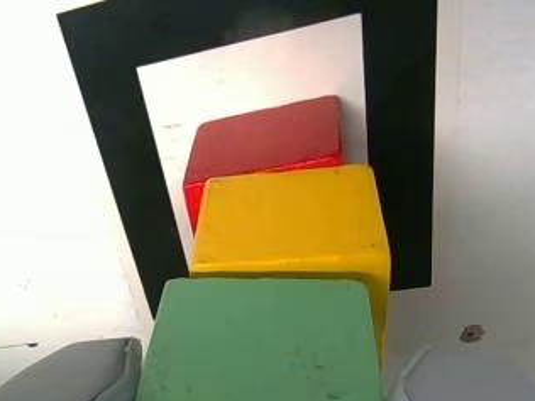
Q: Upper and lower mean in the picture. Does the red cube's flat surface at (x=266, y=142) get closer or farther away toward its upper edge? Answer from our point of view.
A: farther away
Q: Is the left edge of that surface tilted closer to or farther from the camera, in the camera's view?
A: farther from the camera
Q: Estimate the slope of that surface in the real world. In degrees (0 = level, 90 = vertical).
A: 89 deg
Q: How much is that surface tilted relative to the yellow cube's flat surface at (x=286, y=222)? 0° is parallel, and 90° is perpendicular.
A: 5 deg
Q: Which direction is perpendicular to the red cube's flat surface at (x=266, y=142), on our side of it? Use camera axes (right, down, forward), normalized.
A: (-0.15, -0.87, -0.46)
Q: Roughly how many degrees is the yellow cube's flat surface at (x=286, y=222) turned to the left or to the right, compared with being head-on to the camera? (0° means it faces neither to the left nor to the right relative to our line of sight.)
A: 6 deg to the left
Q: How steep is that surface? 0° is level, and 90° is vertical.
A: 88 deg
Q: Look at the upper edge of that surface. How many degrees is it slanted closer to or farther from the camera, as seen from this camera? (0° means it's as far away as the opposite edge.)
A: 59 deg farther from the camera
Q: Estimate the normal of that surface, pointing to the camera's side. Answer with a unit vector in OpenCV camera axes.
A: (-0.08, -0.87, -0.49)
